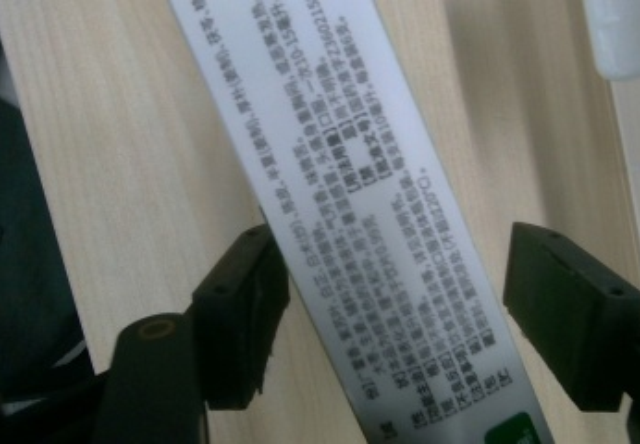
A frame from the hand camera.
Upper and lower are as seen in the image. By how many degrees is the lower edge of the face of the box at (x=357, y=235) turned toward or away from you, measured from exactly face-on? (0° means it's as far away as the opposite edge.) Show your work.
Normal (right, down, forward): x=-0.04, y=0.08, z=-1.00
Result: 7° away

